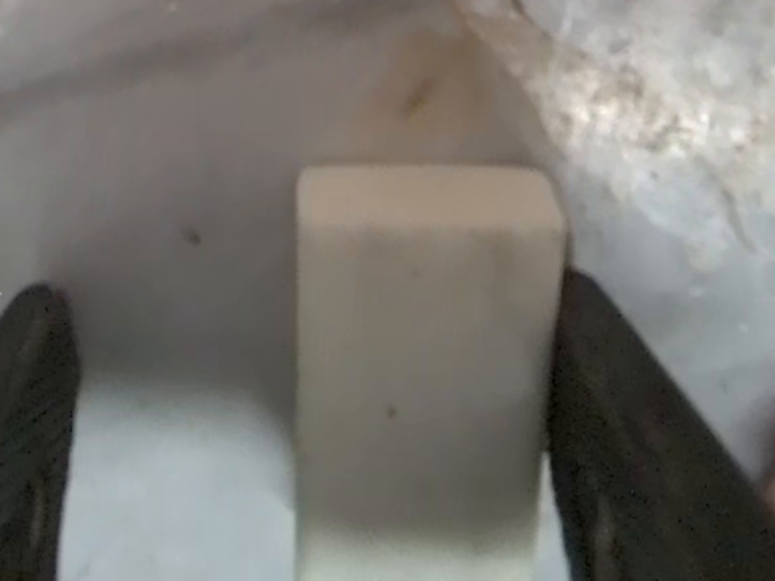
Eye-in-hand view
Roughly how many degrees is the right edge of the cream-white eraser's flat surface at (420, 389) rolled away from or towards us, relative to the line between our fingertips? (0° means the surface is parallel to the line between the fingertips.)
0°
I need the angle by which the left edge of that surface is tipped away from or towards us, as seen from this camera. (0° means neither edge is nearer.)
towards by 7°
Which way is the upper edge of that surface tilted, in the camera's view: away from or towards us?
towards
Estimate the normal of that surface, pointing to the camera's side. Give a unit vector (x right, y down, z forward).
x=0.06, y=0.57, z=-0.82
